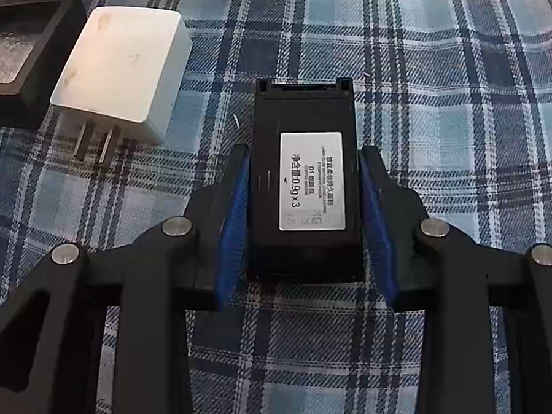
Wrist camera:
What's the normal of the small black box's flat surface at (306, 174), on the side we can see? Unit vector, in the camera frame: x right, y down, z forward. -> [-0.10, -0.18, -0.98]
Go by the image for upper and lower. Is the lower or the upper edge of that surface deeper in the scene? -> upper
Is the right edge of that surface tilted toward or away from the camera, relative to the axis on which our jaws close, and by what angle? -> toward by 3°
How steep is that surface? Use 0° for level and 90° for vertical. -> 1°
